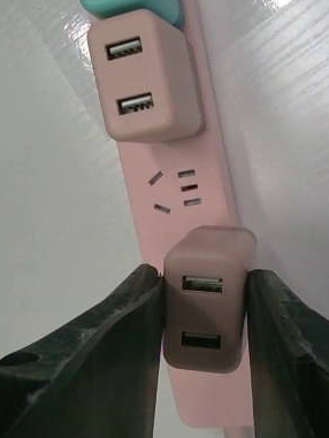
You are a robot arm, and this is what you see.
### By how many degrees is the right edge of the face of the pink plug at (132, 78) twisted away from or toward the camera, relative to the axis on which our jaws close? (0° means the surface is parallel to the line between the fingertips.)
13° toward

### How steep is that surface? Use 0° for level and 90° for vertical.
1°

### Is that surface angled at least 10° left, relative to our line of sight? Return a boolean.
true

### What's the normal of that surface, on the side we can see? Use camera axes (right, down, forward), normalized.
x=-0.32, y=0.17, z=-0.93

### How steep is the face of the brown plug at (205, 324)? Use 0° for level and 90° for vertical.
6°

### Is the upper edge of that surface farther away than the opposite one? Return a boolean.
false

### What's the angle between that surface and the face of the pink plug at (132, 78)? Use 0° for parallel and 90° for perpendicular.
7°

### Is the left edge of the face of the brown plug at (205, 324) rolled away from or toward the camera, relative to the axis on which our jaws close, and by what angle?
6° away

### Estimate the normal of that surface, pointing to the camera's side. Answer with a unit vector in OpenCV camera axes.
x=-0.21, y=0.14, z=-0.97

